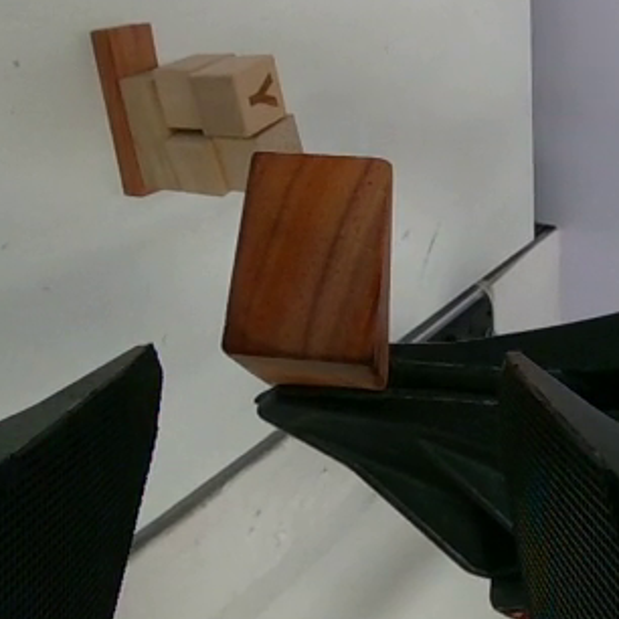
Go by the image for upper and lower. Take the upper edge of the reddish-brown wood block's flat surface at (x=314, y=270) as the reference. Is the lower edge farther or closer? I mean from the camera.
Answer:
closer
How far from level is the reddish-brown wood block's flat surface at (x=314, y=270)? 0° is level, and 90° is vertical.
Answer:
64°
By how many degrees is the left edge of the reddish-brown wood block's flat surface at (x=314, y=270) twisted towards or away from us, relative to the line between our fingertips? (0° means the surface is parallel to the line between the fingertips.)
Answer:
5° away
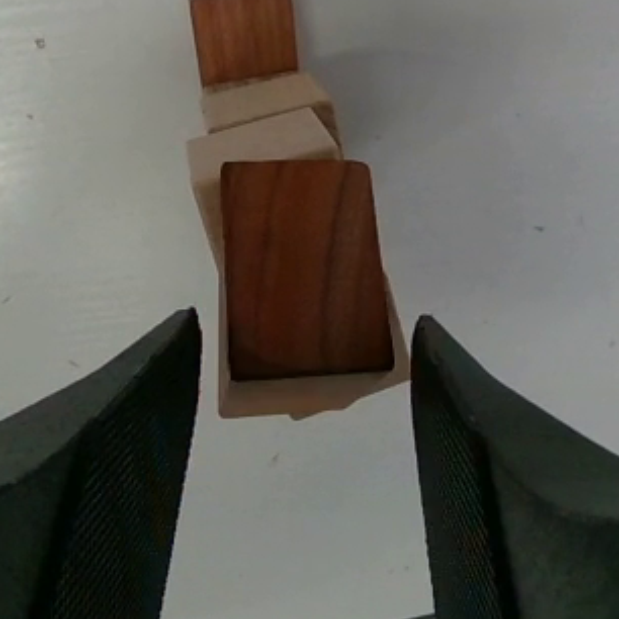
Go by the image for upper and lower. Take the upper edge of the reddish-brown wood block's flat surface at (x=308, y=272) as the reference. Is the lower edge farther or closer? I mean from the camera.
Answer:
closer
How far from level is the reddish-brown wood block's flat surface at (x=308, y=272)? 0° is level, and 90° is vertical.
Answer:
42°
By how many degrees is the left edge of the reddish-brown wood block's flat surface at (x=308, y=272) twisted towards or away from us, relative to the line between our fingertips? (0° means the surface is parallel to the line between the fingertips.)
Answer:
9° towards
